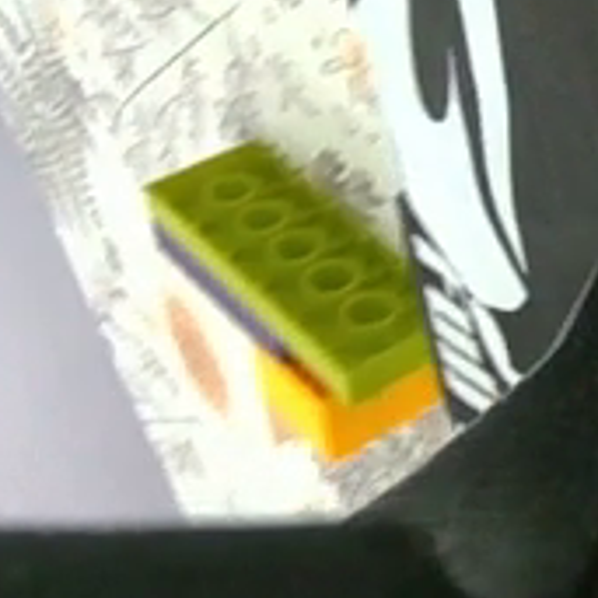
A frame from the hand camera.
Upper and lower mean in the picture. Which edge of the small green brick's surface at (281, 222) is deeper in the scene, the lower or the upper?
Upper
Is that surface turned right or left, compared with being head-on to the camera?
Left
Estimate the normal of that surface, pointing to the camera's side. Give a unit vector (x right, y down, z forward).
x=-0.14, y=-0.78, z=-0.61
